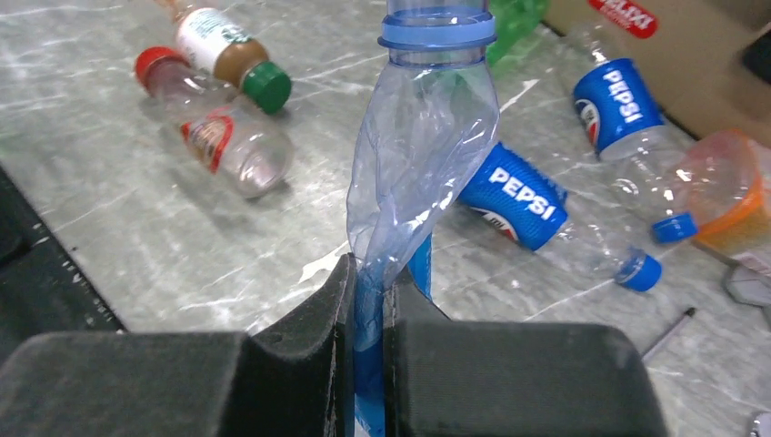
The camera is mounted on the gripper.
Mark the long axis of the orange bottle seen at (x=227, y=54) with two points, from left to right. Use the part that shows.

(x=154, y=2) and (x=288, y=98)

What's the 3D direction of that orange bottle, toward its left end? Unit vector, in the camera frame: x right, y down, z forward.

x=-0.81, y=-0.59, z=0.03

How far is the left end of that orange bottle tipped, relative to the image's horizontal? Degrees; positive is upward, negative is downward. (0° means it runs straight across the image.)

36

